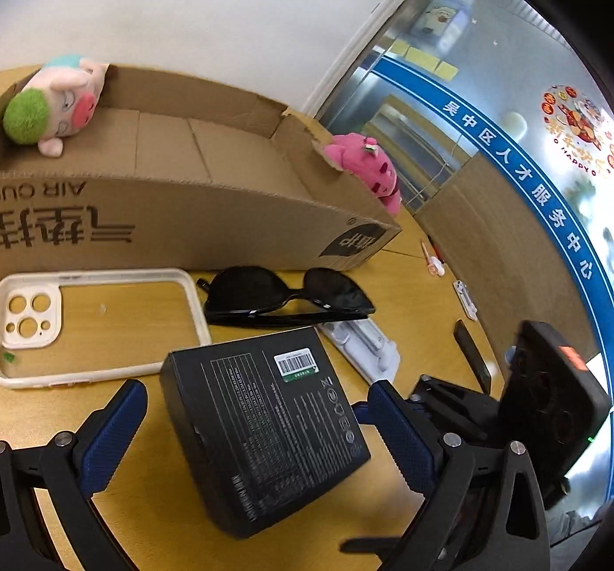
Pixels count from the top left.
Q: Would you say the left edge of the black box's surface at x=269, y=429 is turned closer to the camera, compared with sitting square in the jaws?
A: Yes
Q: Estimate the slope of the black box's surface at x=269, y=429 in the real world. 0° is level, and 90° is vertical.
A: 1 degree
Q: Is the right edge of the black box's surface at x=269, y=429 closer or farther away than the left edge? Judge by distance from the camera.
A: Farther away
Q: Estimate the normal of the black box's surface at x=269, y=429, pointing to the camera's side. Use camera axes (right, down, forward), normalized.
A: x=0.58, y=-0.53, z=-0.62
